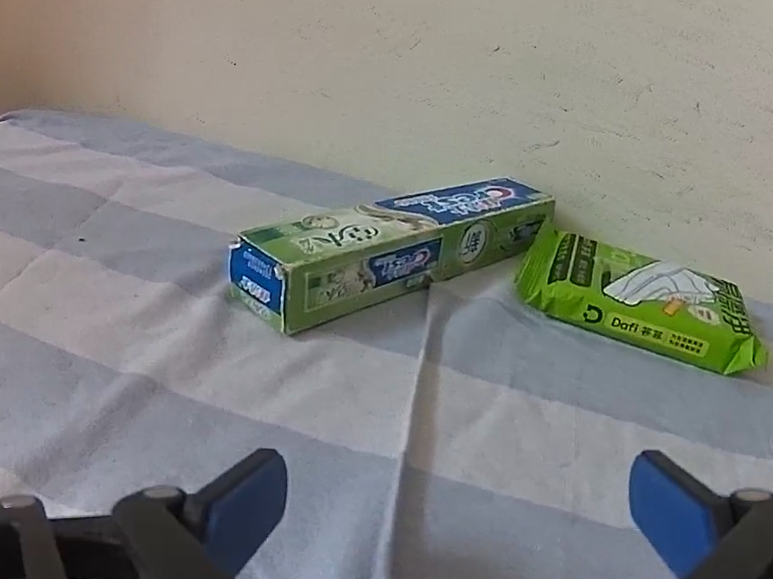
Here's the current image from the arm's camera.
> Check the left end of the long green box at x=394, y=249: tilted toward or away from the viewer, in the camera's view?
toward the viewer
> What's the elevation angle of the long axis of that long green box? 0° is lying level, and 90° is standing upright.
1 degree
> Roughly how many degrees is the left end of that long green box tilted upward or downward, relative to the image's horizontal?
17 degrees downward
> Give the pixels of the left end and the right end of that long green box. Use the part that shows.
x=235, y=297 and x=554, y=203
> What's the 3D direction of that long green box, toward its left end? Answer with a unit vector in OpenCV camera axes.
x=-0.70, y=0.25, z=-0.67
